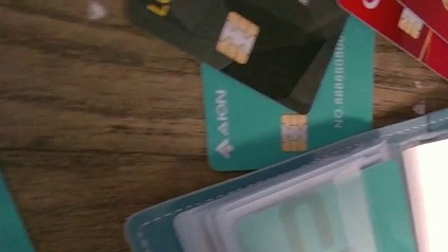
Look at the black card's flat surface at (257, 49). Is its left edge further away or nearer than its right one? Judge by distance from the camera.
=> nearer
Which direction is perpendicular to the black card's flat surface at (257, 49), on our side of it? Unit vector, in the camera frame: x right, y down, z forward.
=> (0.18, -0.01, -0.98)
